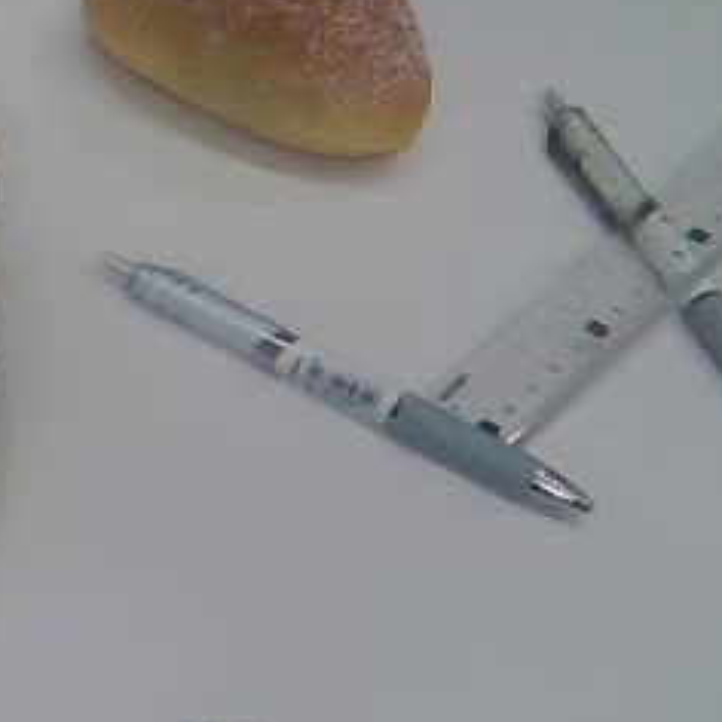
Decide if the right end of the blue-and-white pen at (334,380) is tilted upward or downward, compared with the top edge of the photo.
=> Down.
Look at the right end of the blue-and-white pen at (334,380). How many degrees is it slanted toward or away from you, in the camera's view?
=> Toward by 6 deg.
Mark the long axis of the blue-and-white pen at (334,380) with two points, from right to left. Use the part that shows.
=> (588,514) and (105,259)
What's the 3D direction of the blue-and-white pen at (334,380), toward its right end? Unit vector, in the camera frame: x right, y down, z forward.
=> [0.86, 0.49, -0.10]
